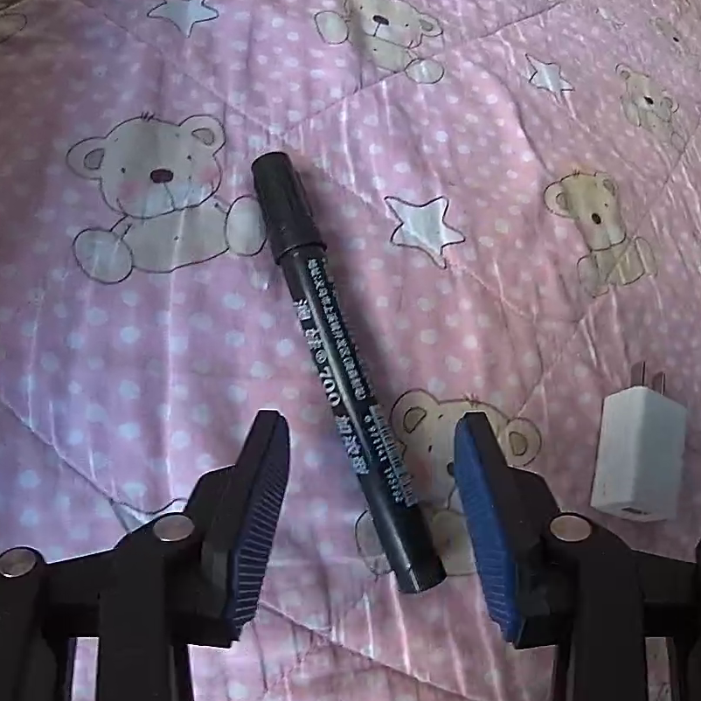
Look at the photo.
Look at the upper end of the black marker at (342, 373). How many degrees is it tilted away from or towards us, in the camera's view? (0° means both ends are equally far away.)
Away by 7°.
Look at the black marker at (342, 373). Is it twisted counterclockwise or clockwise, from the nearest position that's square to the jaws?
CCW.
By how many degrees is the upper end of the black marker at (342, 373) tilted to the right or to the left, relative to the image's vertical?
Left by 20°.
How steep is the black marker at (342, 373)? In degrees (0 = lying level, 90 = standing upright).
1°.
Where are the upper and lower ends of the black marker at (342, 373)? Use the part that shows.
(266, 153) and (424, 590)
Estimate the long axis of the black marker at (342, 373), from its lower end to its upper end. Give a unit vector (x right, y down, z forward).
x=-0.34, y=-0.93, z=0.14
